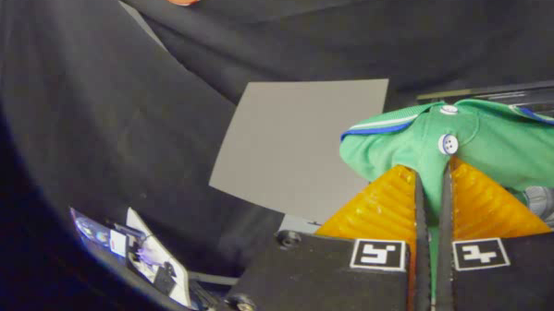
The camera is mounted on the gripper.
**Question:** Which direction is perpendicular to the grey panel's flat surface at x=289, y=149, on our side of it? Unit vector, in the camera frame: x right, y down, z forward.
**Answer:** [-0.61, -0.31, -0.73]

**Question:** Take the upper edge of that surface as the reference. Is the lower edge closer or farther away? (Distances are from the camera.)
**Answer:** Closer.

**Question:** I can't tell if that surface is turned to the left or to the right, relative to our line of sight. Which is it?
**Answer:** Left.

